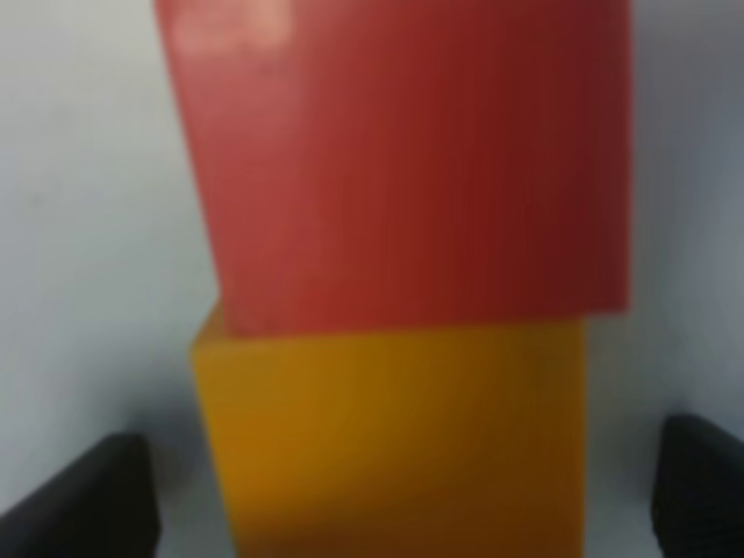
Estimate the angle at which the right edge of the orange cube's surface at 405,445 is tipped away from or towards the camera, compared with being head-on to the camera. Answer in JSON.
{"direction": "away", "degrees": 4}

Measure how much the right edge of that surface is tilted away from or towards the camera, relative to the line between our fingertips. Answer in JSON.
{"direction": "none", "degrees": 0}

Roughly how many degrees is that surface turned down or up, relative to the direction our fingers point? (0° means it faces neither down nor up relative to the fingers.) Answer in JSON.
{"direction": "none", "degrees": 0}

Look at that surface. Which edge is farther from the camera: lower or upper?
lower

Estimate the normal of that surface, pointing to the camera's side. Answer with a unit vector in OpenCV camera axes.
[0.01, 0.38, -0.92]

